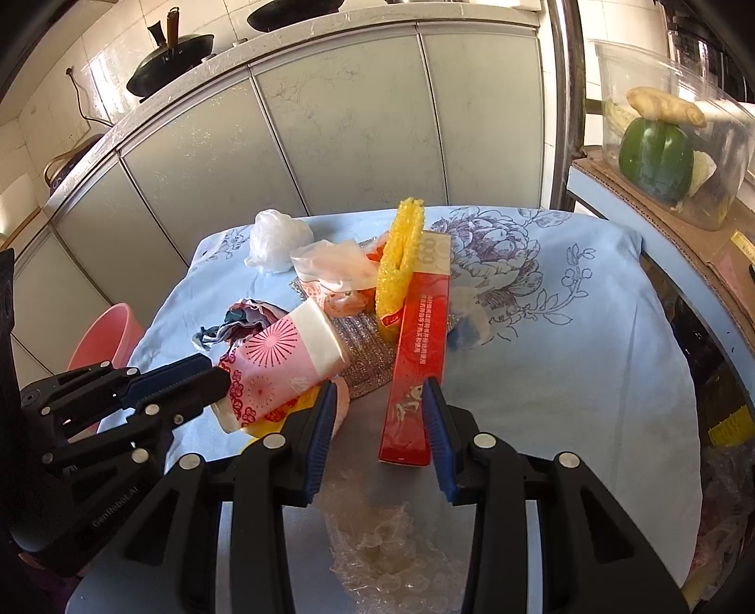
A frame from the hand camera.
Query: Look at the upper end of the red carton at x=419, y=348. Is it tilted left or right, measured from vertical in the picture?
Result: Right
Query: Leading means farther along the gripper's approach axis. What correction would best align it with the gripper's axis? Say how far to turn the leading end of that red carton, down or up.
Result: Turn it down by 49 degrees
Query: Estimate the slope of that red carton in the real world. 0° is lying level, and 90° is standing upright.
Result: 9 degrees
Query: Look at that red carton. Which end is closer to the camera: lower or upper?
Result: Lower
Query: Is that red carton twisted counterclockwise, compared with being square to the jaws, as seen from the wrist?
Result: No
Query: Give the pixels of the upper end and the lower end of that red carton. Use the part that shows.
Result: x=439, y=232 and x=394, y=463
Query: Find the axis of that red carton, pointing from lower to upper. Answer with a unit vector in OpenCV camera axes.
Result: x=0.23, y=-0.86, z=0.45
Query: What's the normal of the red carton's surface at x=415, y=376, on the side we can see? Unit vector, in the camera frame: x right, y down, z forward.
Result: x=-0.08, y=-0.47, z=-0.88
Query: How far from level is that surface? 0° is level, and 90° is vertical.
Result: 15 degrees
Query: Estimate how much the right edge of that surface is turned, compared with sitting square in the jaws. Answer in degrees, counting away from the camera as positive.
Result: -5
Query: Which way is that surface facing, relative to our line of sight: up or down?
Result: Up
